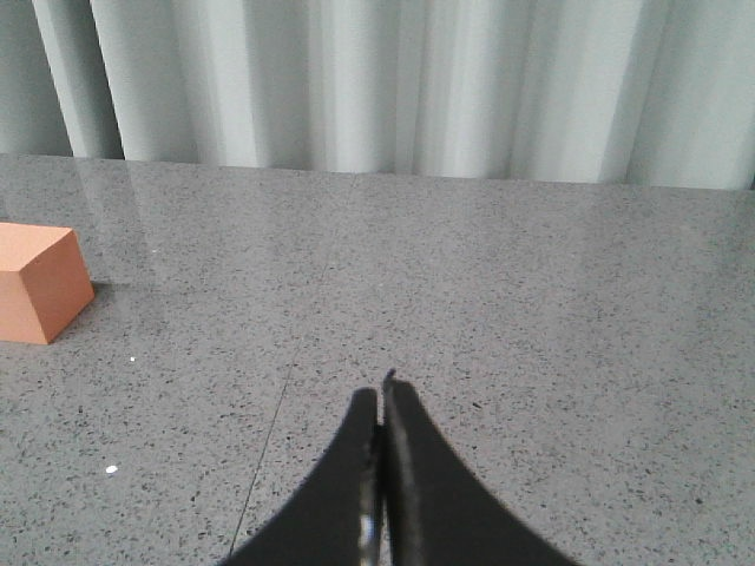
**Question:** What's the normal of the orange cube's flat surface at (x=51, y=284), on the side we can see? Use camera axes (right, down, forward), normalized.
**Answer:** [0.99, 0.08, -0.14]

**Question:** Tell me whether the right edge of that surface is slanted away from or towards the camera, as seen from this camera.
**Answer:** Away

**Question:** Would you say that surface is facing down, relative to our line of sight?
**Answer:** Yes

